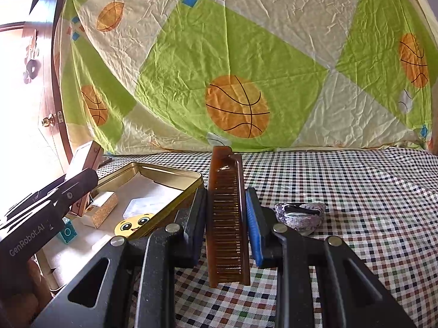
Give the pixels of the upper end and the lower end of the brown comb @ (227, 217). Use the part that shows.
(225, 145) and (229, 287)
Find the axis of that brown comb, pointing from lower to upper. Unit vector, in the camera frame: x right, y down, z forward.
(0.00, -0.85, 0.53)
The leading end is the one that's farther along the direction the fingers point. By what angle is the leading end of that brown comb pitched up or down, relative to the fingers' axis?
38° up
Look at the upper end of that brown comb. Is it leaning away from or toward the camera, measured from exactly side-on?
Away
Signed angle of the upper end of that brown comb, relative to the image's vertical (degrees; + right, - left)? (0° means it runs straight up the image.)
-1
